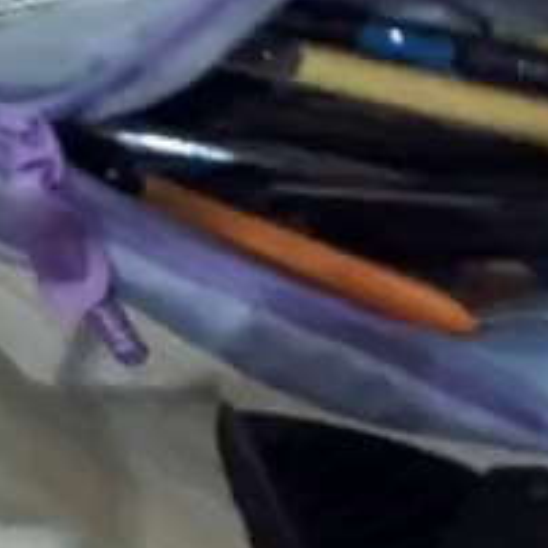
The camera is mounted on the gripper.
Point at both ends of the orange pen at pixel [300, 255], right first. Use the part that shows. [476, 329] and [139, 187]
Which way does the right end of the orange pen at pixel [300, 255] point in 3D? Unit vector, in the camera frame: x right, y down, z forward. x=0.91, y=0.41, z=-0.07
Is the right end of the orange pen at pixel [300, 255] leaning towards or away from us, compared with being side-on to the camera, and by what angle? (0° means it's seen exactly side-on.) towards by 3°
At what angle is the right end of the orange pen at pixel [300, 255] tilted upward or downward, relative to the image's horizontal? down by 23°
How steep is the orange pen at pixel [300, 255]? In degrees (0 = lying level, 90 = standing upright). 4°
